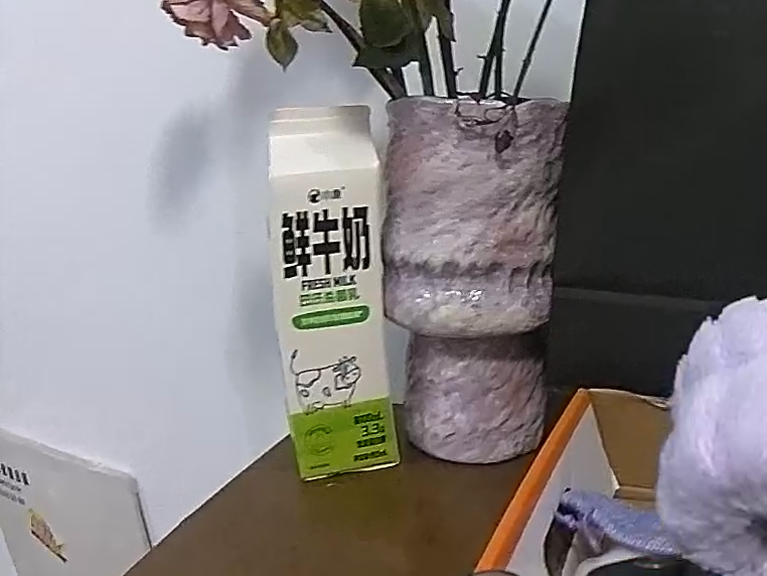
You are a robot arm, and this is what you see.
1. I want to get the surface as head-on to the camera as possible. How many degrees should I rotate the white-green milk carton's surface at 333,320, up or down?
turn it up by 14°
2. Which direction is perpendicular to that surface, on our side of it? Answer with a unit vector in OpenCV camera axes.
x=0.17, y=0.20, z=-0.96
